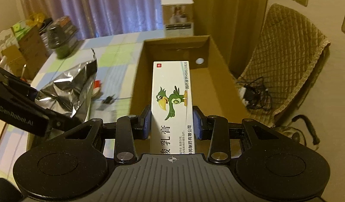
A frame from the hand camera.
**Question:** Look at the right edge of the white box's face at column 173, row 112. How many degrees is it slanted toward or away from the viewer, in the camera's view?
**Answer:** 0 degrees

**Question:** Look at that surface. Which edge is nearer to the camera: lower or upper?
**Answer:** Lower

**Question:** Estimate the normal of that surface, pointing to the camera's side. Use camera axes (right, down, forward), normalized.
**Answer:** [-0.01, -0.36, -0.93]

